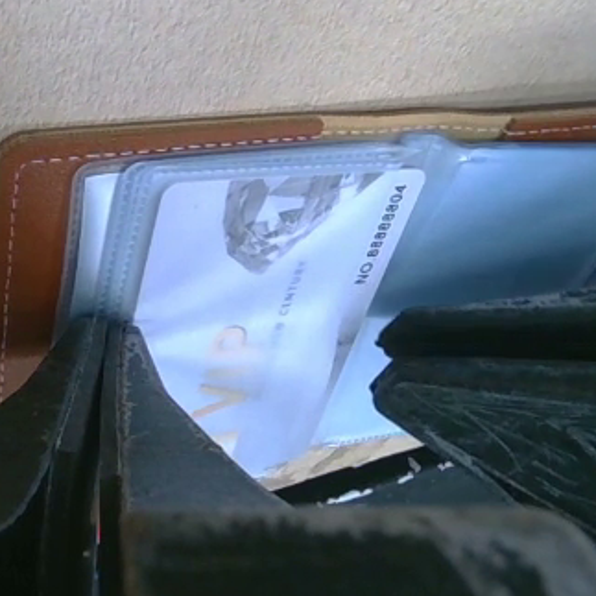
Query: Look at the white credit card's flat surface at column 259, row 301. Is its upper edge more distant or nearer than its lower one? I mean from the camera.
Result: nearer
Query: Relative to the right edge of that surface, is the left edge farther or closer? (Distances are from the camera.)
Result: closer
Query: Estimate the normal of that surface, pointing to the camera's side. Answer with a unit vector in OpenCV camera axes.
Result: (0.45, 0.66, -0.60)
